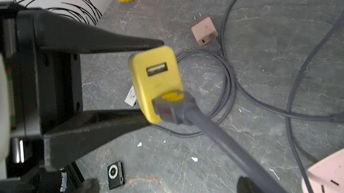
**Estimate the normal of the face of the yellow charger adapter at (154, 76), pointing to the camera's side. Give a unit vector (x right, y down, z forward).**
x=0.21, y=0.12, z=-0.97

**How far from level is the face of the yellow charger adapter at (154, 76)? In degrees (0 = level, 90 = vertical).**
48°

